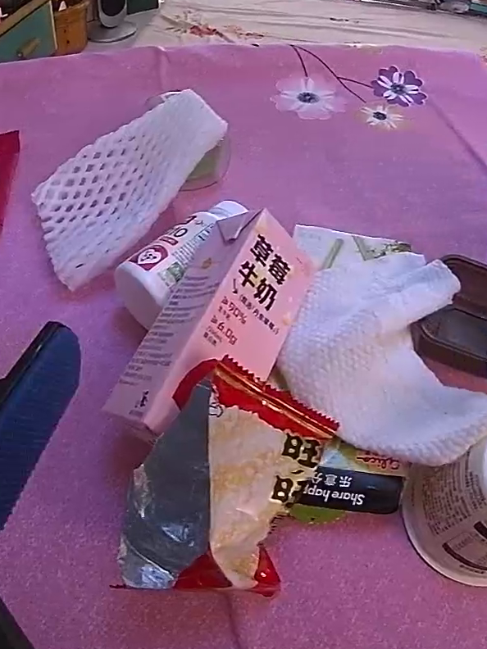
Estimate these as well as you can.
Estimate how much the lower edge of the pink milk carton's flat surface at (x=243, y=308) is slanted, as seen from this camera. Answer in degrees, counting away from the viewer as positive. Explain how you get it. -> Normal (right, down, forward): [0.67, -0.02, -0.74]
Result: -3
